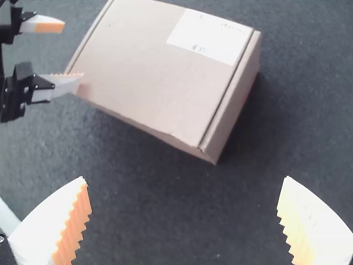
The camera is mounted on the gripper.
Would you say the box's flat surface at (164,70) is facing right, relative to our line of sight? no
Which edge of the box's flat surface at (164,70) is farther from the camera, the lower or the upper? upper
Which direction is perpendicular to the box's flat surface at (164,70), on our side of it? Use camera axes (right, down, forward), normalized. x=-0.30, y=-0.20, z=-0.93
